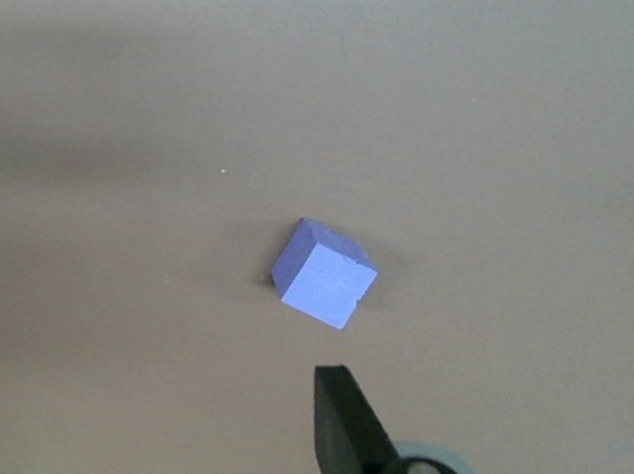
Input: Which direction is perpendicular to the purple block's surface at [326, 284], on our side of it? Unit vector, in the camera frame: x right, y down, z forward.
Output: [0.19, 0.38, -0.90]
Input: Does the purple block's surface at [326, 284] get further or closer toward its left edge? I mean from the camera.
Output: Closer.
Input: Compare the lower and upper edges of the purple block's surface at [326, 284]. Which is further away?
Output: The lower edge.
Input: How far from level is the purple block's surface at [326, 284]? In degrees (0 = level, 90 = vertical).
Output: 0 degrees.
